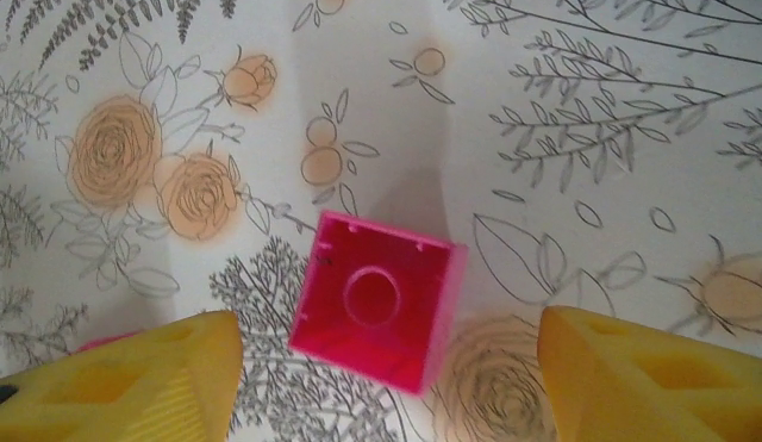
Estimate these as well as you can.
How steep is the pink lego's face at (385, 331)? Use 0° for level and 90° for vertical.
6 deg
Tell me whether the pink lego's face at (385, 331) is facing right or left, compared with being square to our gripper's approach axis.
left
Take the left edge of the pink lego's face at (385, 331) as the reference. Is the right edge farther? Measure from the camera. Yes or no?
no
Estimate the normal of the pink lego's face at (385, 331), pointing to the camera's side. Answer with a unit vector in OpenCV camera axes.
[-0.38, -0.12, -0.92]
